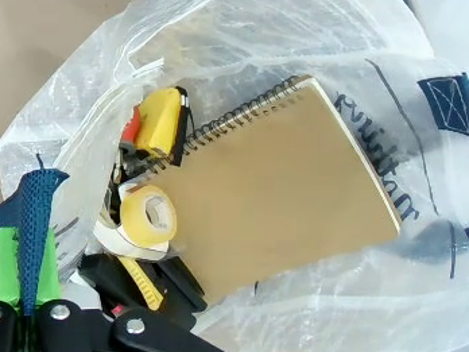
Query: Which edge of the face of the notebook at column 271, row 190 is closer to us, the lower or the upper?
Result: upper
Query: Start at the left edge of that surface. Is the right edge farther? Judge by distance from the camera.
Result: no
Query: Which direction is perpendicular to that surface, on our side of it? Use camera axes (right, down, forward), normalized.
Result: [-0.34, 0.60, -0.73]
